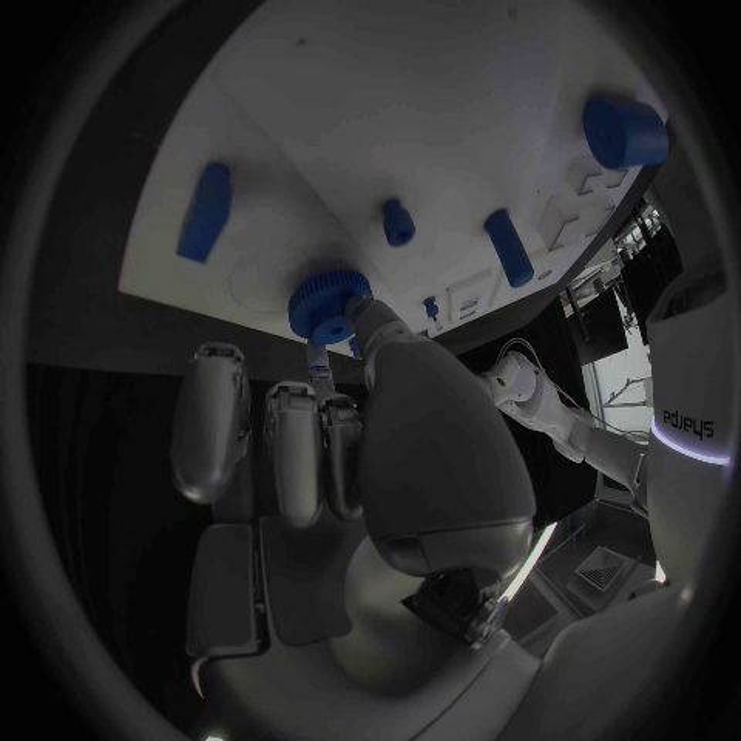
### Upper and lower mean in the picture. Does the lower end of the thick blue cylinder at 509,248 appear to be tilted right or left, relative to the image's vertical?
right

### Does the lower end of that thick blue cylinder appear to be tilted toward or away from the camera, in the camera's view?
toward

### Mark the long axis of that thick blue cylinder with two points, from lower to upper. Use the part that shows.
524,284 and 492,213

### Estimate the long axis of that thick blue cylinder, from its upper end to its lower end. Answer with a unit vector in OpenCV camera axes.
[0.28, 0.95, -0.17]

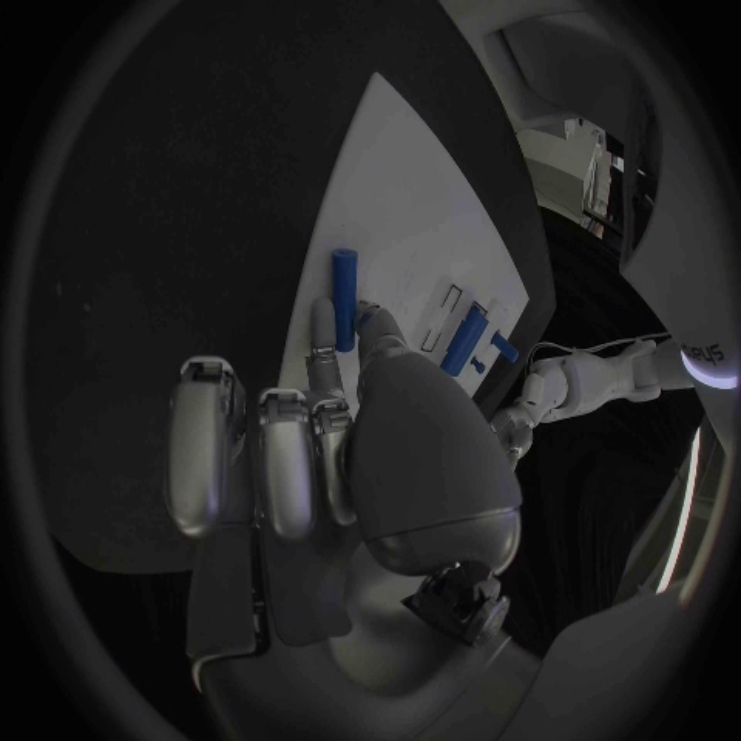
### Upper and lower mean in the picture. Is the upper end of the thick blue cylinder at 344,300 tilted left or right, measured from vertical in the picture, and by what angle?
0°

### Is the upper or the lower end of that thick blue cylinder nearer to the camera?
upper

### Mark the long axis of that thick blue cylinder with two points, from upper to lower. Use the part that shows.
344,249 and 344,351

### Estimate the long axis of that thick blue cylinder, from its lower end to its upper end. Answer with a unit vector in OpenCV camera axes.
[0.07, -0.71, -0.70]

